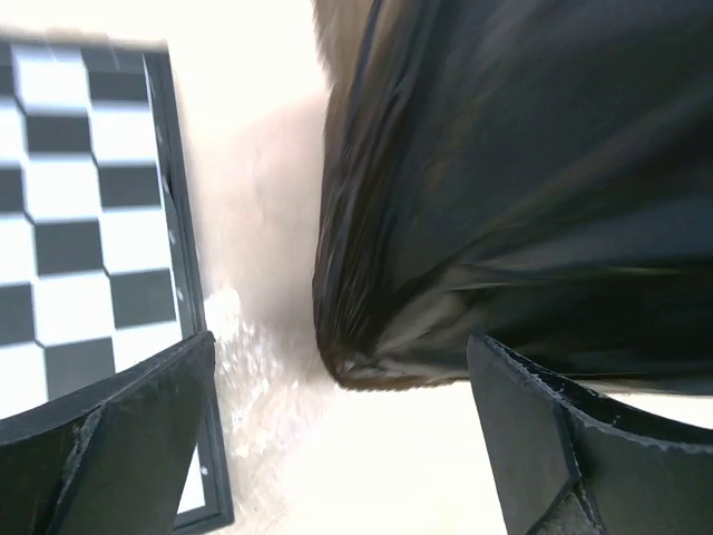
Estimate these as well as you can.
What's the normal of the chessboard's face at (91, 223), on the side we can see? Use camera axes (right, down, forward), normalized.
[0.37, -0.23, -0.90]
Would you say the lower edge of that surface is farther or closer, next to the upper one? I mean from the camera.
closer
